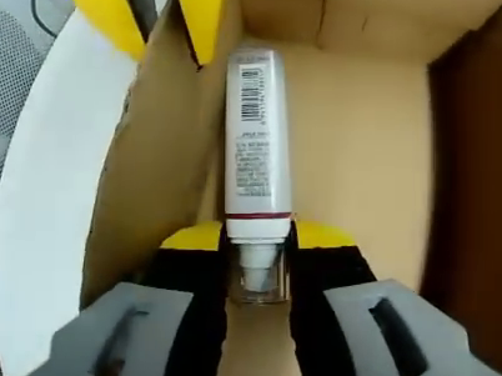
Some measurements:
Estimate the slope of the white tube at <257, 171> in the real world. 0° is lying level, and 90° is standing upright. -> 2°
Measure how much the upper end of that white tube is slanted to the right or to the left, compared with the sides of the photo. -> 1° left
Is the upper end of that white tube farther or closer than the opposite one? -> Farther
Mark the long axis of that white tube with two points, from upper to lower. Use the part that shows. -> <256, 49> and <258, 291>
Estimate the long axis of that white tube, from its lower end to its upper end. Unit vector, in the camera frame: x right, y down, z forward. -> [0.00, -1.00, 0.08]
